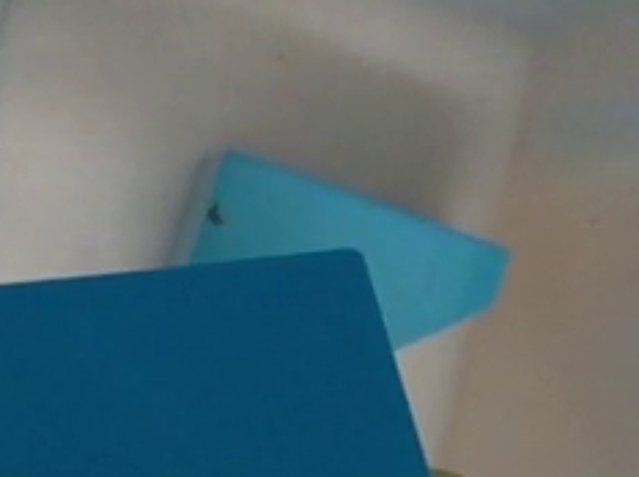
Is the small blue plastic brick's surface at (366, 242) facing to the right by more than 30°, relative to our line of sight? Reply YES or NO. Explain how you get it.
Normal (right, down, forward): (0.23, 0.03, -0.97)
Result: NO
